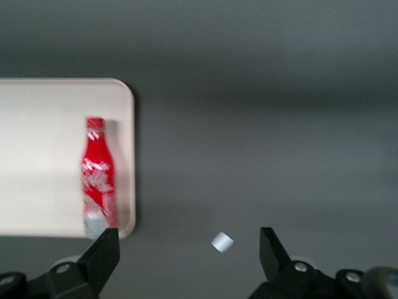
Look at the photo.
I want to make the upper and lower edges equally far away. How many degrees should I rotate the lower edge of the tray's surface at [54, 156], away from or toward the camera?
turn it toward the camera by 4°
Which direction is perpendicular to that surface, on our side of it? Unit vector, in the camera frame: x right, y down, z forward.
(-0.03, 0.04, -1.00)
